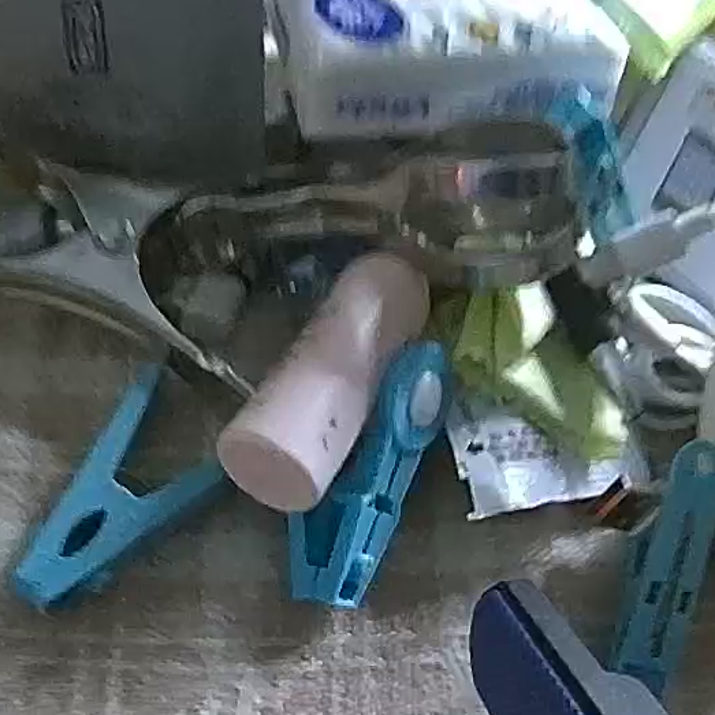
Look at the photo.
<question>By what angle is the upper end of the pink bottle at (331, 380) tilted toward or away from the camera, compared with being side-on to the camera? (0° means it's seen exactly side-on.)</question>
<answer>36° away from the camera</answer>
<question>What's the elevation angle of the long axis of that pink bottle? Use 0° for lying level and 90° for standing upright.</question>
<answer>2°</answer>
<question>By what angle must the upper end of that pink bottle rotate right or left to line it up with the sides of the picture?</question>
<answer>turn it 30° left</answer>
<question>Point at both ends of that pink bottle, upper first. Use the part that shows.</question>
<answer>(399, 257) and (260, 503)</answer>
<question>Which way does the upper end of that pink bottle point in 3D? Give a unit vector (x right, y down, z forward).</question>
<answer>[0.39, -0.70, 0.60]</answer>
